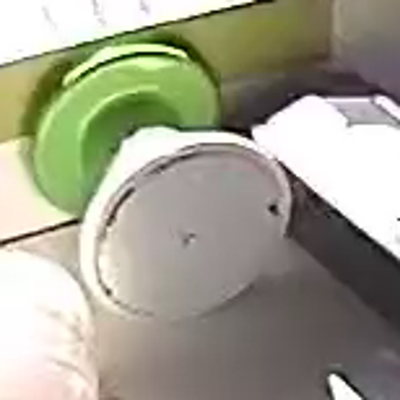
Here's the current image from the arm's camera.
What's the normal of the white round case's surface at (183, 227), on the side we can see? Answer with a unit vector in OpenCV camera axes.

[0.39, 0.52, -0.76]

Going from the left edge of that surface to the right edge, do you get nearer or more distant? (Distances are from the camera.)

more distant

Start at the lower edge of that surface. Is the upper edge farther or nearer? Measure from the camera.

nearer

